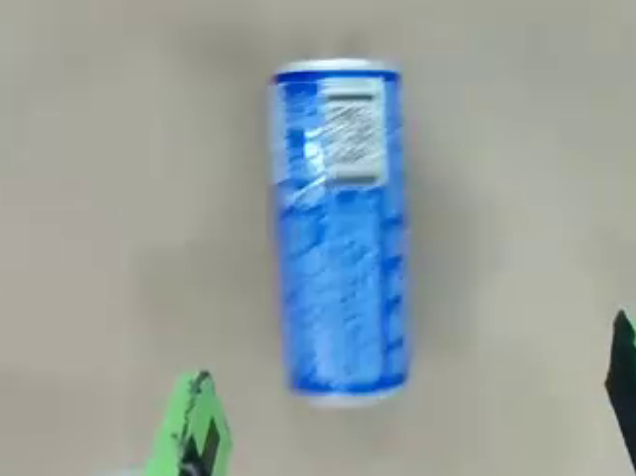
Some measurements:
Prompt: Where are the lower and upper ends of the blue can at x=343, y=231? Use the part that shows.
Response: x=356, y=403 and x=331, y=59

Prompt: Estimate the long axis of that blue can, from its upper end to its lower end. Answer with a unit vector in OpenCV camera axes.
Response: [0.08, 0.98, 0.18]

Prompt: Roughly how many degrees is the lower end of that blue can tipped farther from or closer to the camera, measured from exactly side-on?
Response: Farther by 11°.

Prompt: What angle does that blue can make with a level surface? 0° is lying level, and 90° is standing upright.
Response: 0°.

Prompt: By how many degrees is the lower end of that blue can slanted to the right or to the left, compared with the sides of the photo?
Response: Right by 4°.

